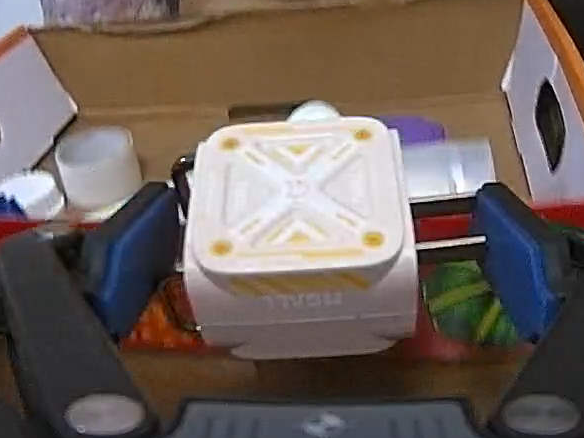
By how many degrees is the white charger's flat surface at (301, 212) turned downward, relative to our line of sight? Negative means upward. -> -40
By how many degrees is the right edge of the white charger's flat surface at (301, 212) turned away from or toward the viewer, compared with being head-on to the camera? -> 5° toward the viewer
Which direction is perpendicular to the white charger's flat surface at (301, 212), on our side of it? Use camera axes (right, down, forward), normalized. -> (-0.07, -0.63, -0.77)
